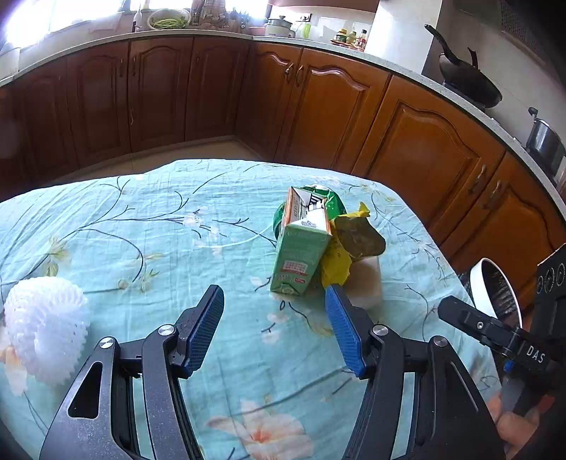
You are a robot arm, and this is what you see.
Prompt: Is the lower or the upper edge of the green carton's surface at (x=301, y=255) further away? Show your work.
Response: Normal (right, down, forward): [-0.12, 0.69, -0.71]
Result: the lower edge

